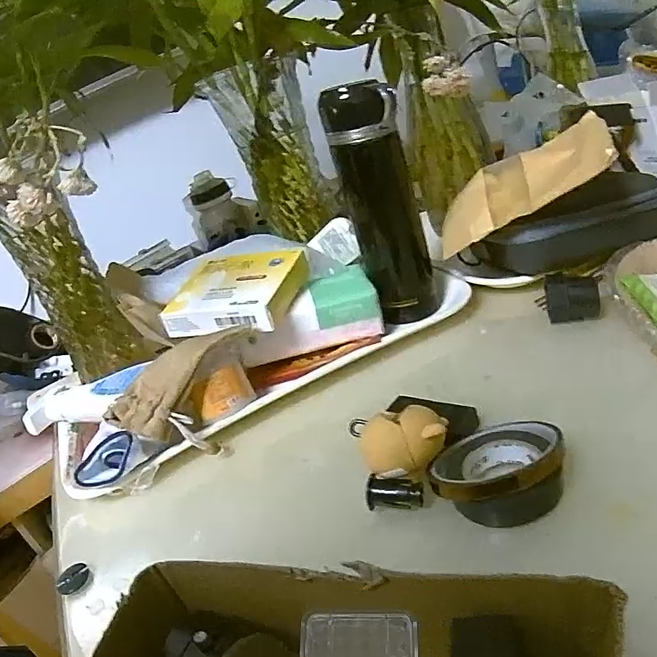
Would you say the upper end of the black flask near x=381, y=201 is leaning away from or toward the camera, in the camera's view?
toward the camera

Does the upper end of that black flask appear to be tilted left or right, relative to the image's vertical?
left

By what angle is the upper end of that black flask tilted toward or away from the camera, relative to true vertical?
away from the camera by 1°

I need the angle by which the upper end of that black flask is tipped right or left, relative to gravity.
right by 1°

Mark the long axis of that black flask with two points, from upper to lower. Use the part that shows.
x=347, y=84 and x=413, y=322

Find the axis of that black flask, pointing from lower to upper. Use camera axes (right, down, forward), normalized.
(-0.28, -0.87, -0.40)

